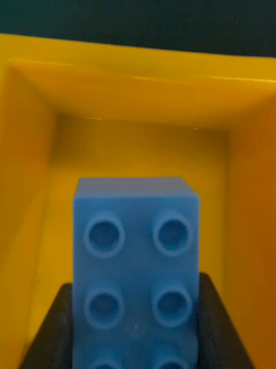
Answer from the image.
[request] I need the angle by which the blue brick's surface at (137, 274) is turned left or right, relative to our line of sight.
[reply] 4 degrees right
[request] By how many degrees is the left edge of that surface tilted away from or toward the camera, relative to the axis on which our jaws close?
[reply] 1 degree toward the camera
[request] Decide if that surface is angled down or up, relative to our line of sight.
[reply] Down
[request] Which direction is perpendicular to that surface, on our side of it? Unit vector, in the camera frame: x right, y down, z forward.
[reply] x=0.06, y=0.21, z=-0.97
